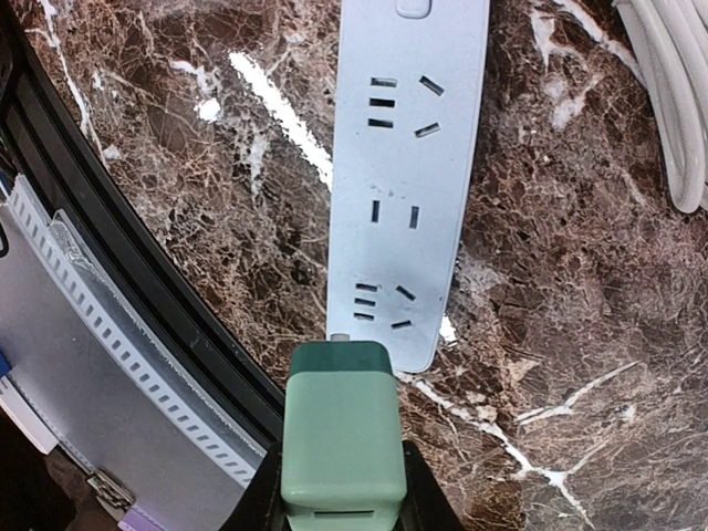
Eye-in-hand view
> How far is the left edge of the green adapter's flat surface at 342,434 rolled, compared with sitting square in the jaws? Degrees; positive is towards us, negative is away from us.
3
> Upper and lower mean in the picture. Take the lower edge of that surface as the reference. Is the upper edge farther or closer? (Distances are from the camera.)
farther
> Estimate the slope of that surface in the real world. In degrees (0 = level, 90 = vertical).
81°
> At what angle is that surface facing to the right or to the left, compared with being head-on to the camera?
3° to the right
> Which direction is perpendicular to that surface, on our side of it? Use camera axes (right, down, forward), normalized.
(0.07, -0.80, -0.59)
